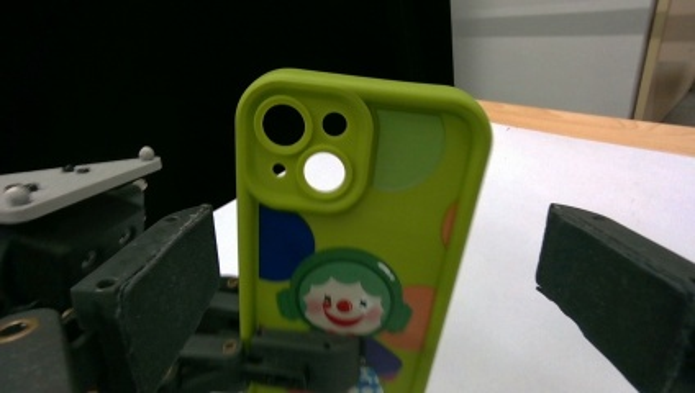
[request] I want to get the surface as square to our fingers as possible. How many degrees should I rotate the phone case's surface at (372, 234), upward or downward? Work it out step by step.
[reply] Normal (right, down, forward): x=-0.08, y=0.38, z=-0.92
Fingers: x=-0.01, y=-0.30, z=0.96
Result: Turn it 5° up.
